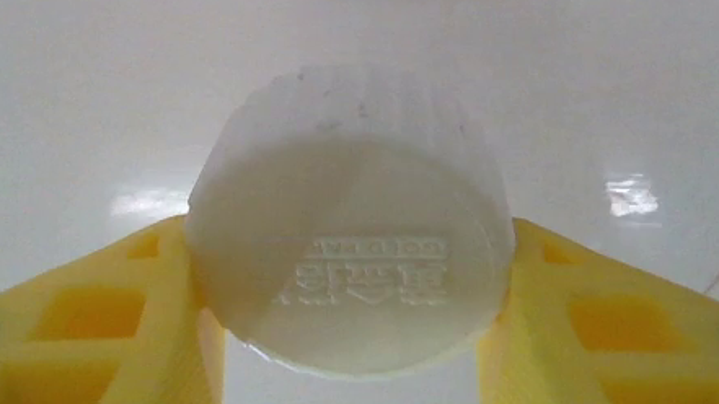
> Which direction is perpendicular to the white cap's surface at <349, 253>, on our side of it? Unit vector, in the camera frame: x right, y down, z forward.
(-0.03, 0.56, -0.83)
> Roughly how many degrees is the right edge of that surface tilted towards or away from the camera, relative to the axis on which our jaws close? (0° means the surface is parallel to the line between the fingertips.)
towards by 2 deg
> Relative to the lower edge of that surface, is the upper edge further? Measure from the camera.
no
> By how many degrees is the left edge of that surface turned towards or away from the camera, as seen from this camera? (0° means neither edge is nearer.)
away by 3 deg
